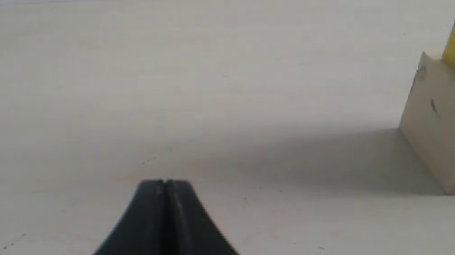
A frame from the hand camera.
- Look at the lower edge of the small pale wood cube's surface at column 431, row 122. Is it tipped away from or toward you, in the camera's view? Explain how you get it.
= Normal (right, down, forward): x=-0.99, y=0.08, z=-0.13
Result: Away from me
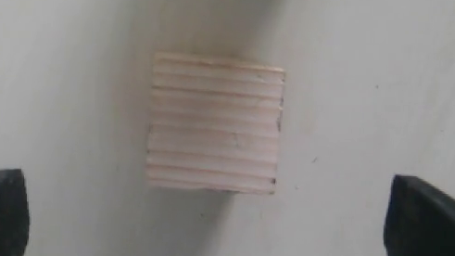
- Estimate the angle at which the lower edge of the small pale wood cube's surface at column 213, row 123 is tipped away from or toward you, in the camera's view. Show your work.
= Normal (right, down, forward): x=0.14, y=0.20, z=-0.97
Result: Away from me by 11°
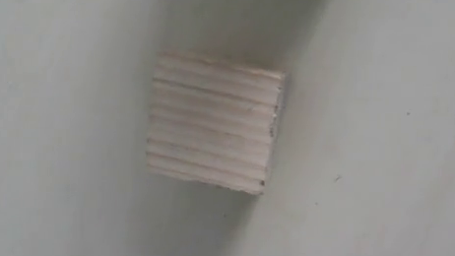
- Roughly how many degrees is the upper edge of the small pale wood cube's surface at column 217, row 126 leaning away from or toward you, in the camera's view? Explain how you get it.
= Normal (right, down, forward): x=-0.19, y=0.15, z=-0.97
Result: Toward me by 8°
